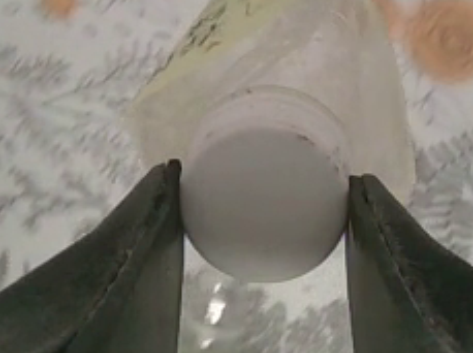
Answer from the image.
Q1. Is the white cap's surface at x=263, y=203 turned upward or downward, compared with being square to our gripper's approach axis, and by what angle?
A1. 39° up

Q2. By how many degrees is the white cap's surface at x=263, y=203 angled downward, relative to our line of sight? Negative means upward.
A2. 20

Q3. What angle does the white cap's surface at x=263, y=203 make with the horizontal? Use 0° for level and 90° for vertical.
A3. 7°

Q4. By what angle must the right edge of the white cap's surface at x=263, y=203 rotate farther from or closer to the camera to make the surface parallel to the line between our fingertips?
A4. Turn it 2° closer to the camera

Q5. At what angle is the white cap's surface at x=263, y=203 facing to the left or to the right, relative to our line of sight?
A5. 0°

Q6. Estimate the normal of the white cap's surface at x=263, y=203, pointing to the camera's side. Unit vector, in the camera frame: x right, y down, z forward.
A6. (-0.02, 0.31, -0.95)

